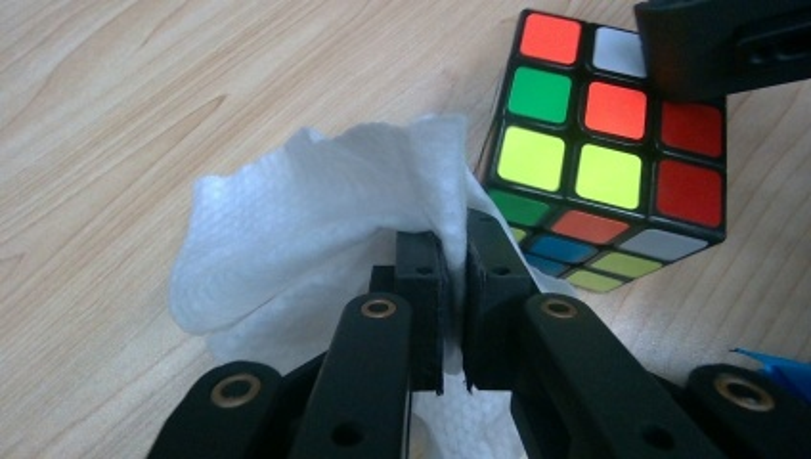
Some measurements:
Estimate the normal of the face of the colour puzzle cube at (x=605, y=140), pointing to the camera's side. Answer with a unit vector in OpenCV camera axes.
x=-0.01, y=-0.32, z=-0.95
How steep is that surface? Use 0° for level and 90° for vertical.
1°.
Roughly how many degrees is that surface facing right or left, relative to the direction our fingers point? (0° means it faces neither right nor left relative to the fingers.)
0°.
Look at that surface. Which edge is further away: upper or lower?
Upper.
